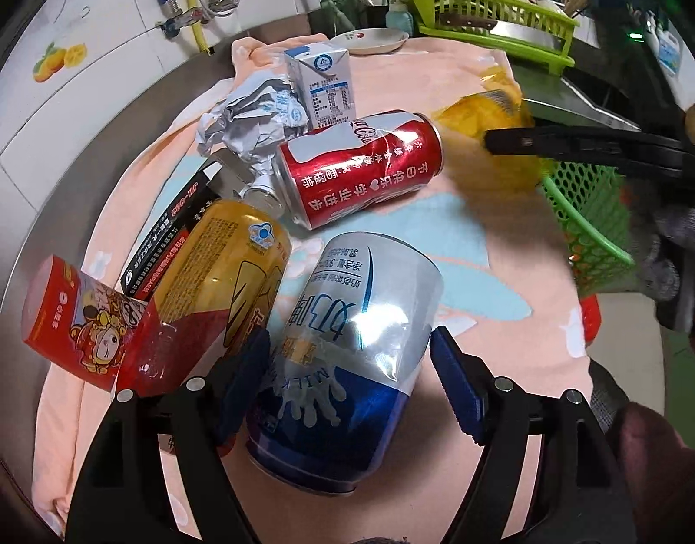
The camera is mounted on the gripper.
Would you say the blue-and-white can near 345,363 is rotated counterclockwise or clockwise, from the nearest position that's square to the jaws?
CW.
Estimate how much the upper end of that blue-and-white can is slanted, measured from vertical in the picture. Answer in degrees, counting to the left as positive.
-20
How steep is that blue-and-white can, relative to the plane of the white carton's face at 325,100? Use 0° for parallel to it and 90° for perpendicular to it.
45°.
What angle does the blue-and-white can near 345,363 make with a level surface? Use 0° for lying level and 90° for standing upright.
2°.
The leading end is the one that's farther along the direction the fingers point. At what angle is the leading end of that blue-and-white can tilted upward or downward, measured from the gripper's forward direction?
Up by 48°.
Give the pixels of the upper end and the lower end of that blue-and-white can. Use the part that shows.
389,236 and 296,486
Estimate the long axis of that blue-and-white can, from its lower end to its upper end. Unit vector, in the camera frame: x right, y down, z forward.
(0.34, -0.86, 0.39)
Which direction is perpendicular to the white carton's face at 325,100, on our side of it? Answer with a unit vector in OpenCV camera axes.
(0.41, 0.75, -0.52)
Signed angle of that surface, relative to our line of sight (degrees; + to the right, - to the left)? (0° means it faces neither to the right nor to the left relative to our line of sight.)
21
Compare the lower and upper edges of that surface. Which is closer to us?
Upper.
